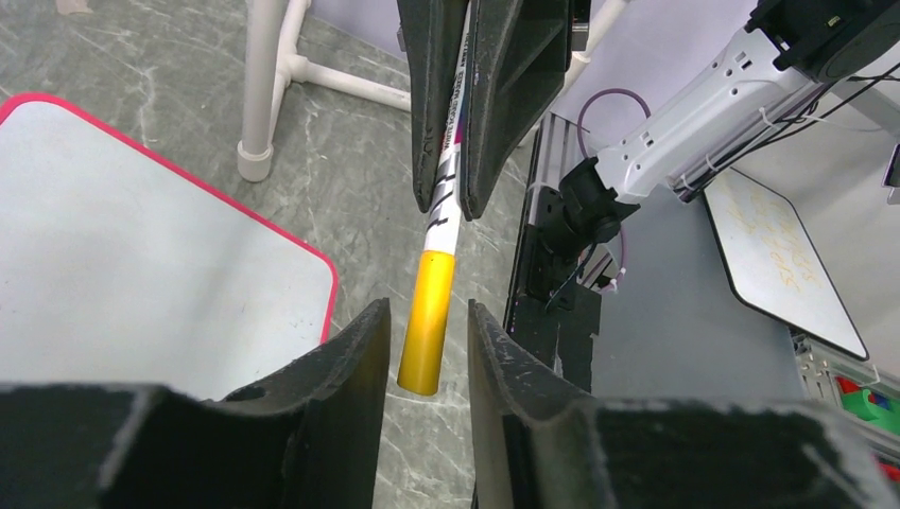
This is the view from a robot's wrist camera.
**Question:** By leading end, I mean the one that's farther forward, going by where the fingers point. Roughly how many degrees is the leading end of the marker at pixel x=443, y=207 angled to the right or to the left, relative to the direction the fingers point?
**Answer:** Right by 7 deg.

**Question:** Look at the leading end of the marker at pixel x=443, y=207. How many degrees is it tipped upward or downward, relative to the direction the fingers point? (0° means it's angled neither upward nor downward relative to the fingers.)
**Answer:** Up by 27 deg.

